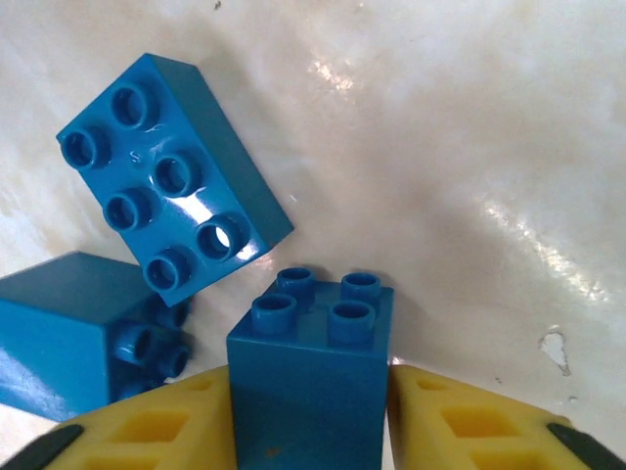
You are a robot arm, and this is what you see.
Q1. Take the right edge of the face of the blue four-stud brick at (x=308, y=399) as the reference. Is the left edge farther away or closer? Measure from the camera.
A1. farther away

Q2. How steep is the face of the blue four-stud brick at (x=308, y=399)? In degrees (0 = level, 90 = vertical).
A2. 3 degrees

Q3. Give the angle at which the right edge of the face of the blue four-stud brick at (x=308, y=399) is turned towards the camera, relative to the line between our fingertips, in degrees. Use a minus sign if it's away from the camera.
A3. 11

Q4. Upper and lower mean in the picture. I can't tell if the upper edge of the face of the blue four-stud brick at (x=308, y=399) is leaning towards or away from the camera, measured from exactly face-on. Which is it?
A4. towards

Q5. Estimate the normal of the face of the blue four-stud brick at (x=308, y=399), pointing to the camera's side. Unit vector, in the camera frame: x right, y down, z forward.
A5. (-0.19, 0.27, -0.94)

